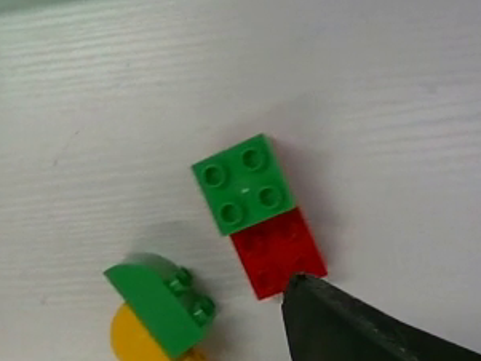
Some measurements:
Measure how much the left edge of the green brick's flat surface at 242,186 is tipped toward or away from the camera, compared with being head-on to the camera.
5 degrees away from the camera.
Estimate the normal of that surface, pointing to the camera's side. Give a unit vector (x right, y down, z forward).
x=-0.09, y=0.02, z=-1.00
